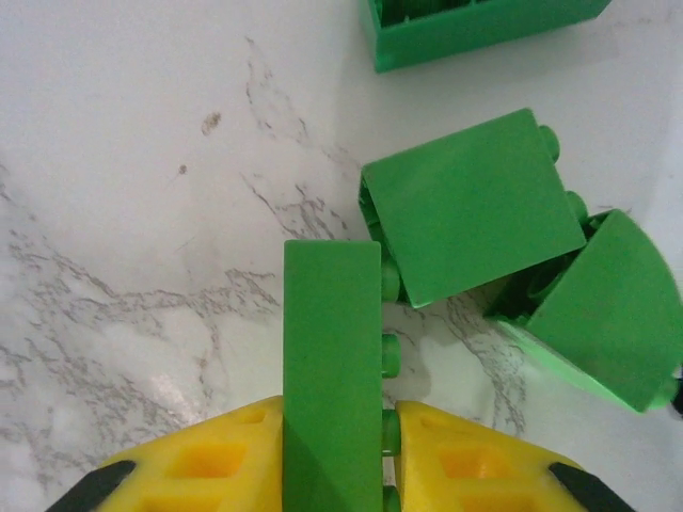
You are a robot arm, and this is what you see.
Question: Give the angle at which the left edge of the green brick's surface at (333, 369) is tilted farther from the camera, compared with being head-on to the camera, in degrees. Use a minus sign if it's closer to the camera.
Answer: -2

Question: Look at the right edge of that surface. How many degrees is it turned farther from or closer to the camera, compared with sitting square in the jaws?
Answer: 3° farther

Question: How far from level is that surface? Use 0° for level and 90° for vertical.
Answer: 5°

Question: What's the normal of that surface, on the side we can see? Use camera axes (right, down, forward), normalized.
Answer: [0.04, -0.12, -0.99]

